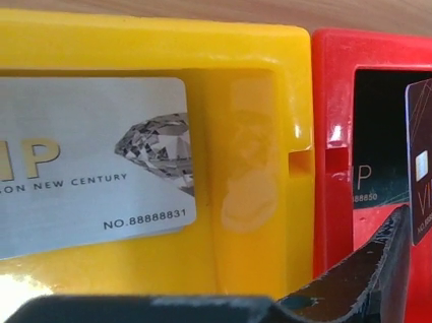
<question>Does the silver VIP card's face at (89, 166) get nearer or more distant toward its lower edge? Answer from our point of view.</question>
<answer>More distant.</answer>
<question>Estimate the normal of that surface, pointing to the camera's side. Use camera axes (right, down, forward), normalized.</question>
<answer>[0.29, 0.23, -0.93]</answer>
